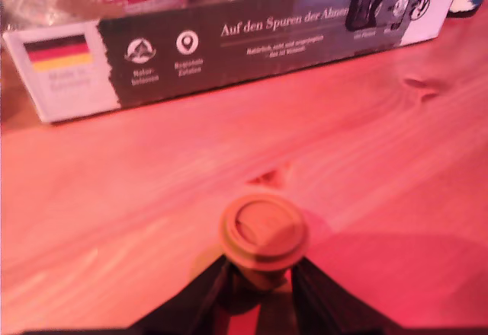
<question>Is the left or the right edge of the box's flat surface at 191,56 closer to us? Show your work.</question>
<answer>Normal (right, down, forward): x=0.45, y=0.67, z=-0.59
Result: Left.</answer>
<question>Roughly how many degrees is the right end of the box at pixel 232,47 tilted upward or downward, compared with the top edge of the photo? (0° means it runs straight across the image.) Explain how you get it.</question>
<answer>Ends: right 449,12; left 19,81
Result: 9° up.</answer>
